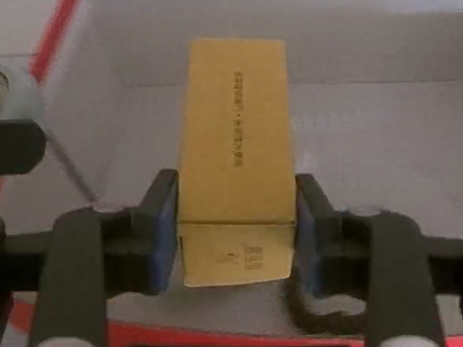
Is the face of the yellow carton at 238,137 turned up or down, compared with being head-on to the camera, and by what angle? 38° up
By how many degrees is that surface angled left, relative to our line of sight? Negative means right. 1
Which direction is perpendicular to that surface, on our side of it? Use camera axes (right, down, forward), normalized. [-0.03, -0.56, -0.83]
